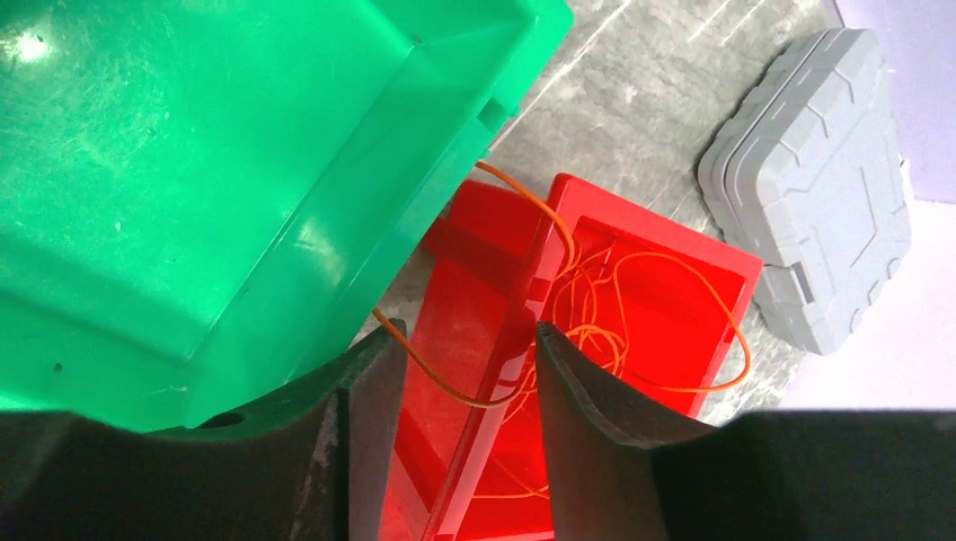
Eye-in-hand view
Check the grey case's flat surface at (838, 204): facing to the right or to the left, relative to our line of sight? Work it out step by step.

Normal (right, down, forward): (0.47, 0.30, -0.83)
Result: Right

